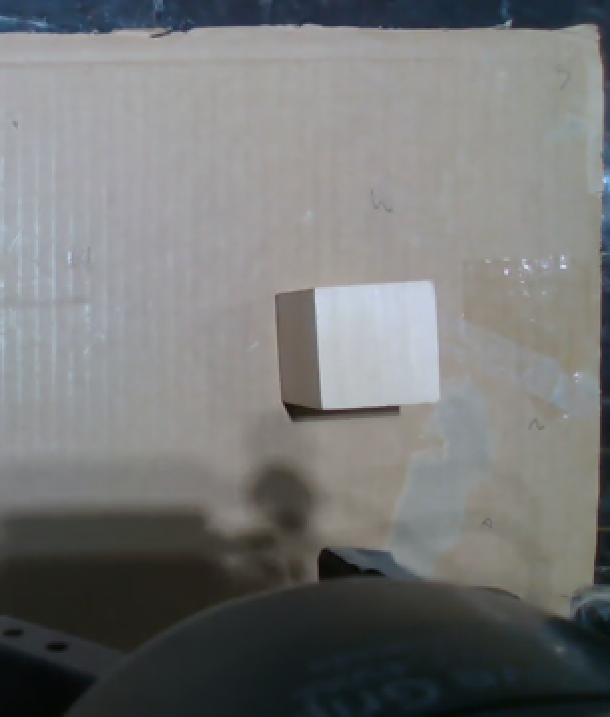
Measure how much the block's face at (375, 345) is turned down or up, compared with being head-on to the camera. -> 0 degrees.
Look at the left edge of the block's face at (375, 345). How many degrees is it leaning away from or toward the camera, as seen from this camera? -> 23 degrees toward.
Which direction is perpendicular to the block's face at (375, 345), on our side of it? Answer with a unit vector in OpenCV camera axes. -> x=0.33, y=0.02, z=-0.94
